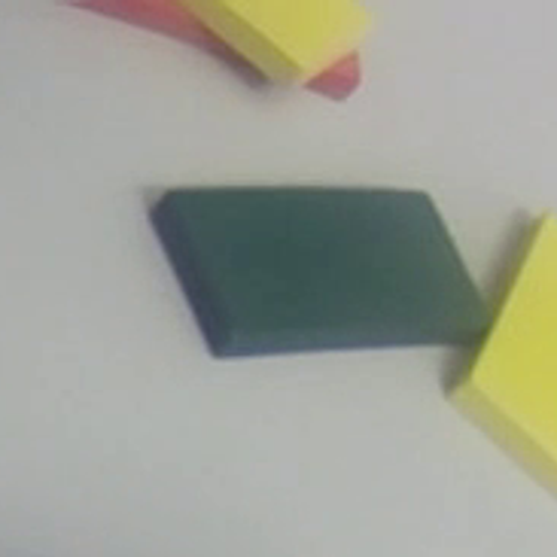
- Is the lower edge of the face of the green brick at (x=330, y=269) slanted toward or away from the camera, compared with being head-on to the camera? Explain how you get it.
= Normal (right, down, forward): (0.46, -0.51, -0.72)
Result: Toward
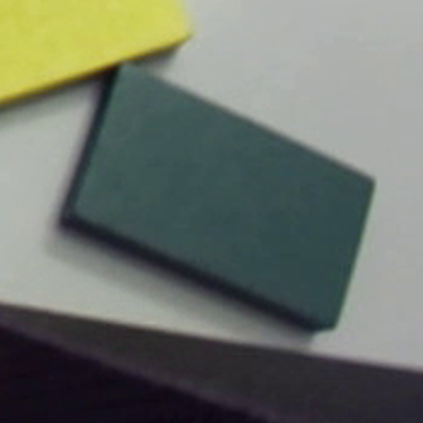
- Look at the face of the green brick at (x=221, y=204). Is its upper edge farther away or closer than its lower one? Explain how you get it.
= Normal (right, down, forward): (0.43, -0.15, -0.89)
Result: Farther away
